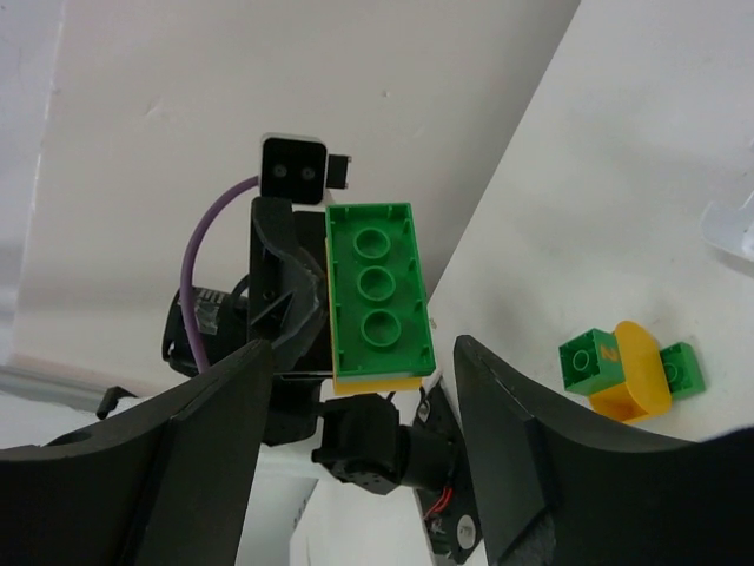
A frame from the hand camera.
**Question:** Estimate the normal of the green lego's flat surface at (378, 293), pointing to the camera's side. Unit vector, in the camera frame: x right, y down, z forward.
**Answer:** (0.03, -0.40, -0.92)

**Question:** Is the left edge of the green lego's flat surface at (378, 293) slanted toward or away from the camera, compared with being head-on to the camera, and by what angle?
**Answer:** Toward by 2°.

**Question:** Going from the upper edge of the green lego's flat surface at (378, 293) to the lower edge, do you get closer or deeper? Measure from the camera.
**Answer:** Closer.

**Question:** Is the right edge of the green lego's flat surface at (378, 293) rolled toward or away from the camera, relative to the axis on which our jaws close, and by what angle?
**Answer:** Away by 3°.

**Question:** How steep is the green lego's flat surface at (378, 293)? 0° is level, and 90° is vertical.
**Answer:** 69°.

